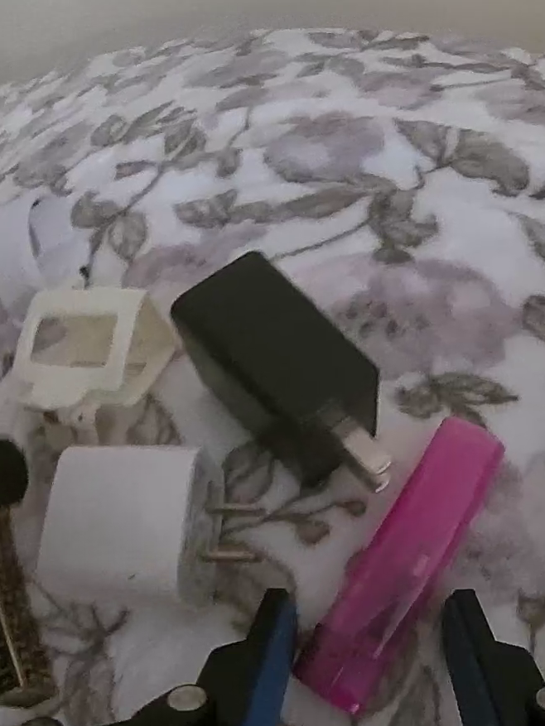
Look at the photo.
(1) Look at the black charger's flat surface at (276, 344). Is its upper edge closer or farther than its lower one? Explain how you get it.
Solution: Normal (right, down, forward): x=-0.12, y=-0.49, z=-0.86
Result: Farther.
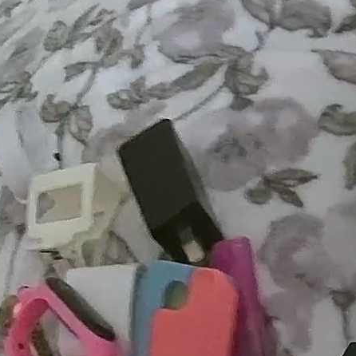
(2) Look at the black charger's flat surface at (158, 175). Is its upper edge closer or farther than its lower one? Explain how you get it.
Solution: Normal (right, down, forward): x=-0.34, y=-0.49, z=-0.80
Result: Farther.
